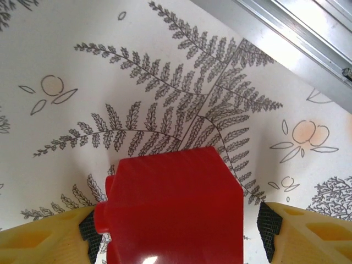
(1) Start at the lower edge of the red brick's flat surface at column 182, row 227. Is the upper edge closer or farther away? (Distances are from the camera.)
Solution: closer
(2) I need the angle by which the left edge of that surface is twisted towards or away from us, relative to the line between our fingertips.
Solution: towards us by 5 degrees
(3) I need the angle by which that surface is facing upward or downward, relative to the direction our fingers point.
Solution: upward by 11 degrees
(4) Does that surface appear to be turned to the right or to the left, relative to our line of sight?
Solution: to the right
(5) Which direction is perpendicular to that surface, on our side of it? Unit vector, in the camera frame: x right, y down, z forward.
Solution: [0.08, 0.25, -0.97]
